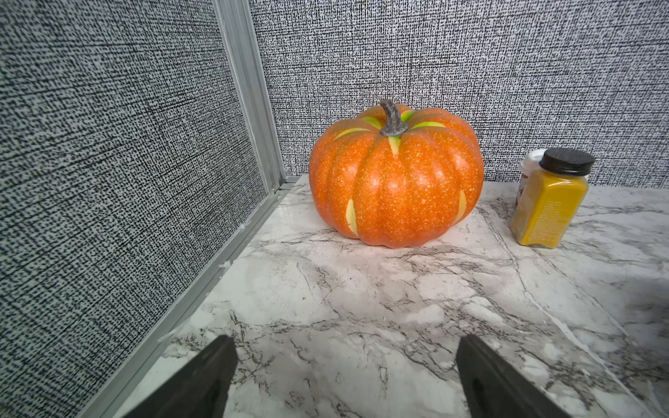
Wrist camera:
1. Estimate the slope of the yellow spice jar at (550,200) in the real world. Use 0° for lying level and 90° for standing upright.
85°
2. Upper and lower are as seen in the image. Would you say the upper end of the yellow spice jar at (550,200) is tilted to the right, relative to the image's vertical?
Yep
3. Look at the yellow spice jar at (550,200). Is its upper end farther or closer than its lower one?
Closer
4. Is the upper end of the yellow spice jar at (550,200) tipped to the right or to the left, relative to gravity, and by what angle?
Left by 4°
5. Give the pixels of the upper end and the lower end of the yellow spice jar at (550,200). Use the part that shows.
(571,148) and (531,247)
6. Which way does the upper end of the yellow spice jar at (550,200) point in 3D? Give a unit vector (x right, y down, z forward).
x=-0.10, y=-0.86, z=-0.51
